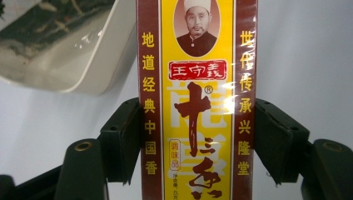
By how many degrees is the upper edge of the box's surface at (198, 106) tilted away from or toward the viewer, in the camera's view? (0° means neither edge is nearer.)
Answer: Toward by 7°
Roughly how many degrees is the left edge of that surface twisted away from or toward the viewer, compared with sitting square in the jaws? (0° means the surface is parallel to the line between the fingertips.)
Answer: Away by 3°
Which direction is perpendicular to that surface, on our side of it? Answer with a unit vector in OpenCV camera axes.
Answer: (-0.06, 0.09, -0.99)
